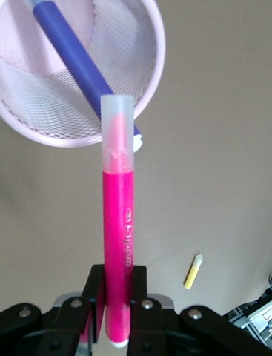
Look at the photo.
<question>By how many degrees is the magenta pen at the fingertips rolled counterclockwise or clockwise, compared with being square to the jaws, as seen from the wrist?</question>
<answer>Clockwise by 1°</answer>
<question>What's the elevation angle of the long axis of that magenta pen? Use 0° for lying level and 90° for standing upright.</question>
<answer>26°</answer>
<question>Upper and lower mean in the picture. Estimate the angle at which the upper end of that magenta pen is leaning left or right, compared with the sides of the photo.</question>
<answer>0°</answer>
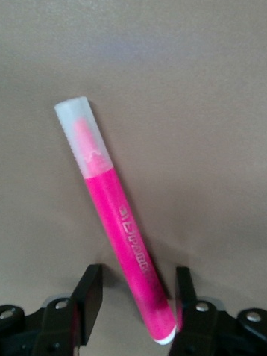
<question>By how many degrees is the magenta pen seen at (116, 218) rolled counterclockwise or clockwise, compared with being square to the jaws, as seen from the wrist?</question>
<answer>Counterclockwise by 20°</answer>
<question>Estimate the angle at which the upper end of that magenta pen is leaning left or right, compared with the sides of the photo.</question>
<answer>Left by 23°</answer>
